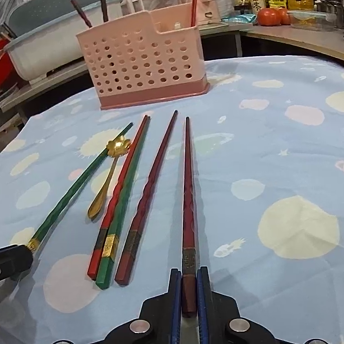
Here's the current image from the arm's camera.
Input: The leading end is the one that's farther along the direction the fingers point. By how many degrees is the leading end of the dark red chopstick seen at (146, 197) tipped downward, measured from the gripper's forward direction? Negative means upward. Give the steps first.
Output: Ends: upper (176, 110); lower (120, 285)
Axis, lower to upper (right, down, forward): x=0.15, y=-0.60, z=0.79
Fingers: x=0.07, y=-0.09, z=0.99
Result: -32
